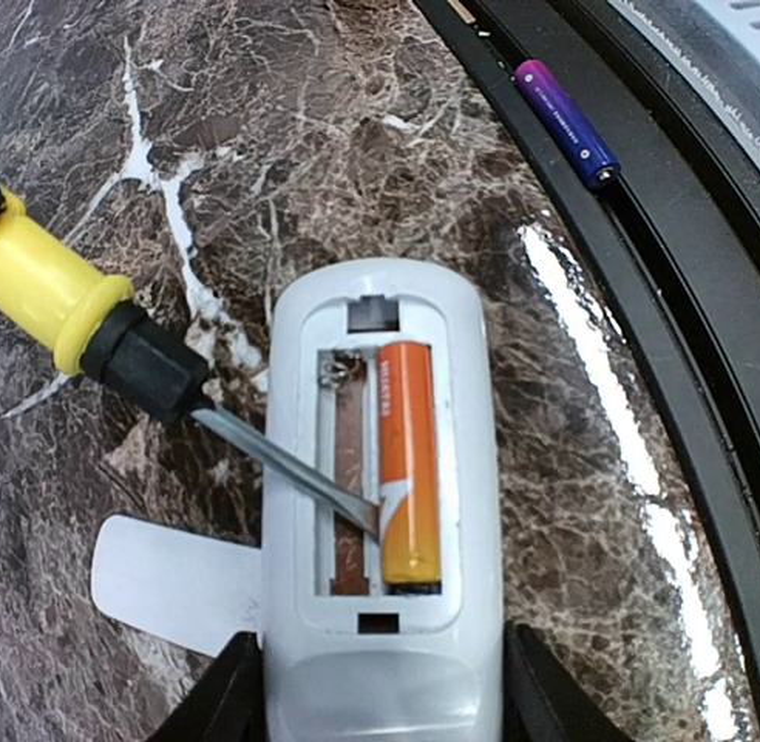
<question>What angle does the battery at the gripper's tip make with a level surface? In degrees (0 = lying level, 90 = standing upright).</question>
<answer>4°.</answer>
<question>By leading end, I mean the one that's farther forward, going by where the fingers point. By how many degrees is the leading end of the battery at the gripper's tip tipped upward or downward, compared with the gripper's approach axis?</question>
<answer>Up by 44°.</answer>
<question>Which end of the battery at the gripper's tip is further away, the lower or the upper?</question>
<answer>Upper.</answer>
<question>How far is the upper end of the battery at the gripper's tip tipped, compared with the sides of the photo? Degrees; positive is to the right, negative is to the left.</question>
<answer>-3</answer>
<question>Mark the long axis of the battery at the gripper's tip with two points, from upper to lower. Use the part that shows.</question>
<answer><402, 342> and <415, 593></answer>
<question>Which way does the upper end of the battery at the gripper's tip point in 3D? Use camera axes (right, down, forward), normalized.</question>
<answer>x=-0.04, y=-0.93, z=0.37</answer>
